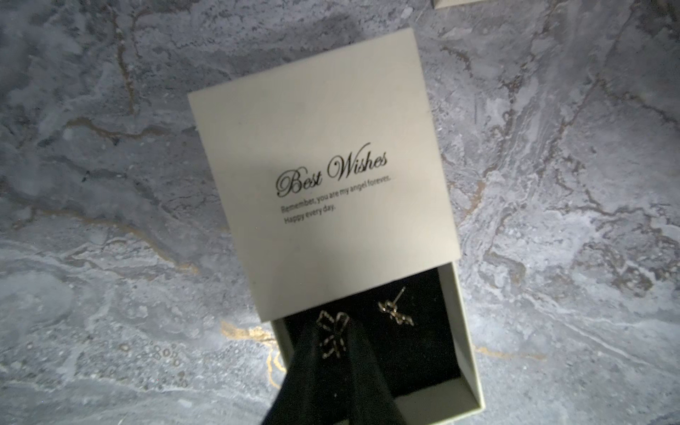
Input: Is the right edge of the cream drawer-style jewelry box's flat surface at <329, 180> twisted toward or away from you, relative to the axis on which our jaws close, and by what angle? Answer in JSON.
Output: {"direction": "away", "degrees": 4}
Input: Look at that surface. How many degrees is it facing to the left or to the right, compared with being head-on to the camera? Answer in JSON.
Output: {"direction": "right", "degrees": 2}
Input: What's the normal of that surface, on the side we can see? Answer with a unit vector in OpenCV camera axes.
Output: (0.08, 0.14, -0.99)
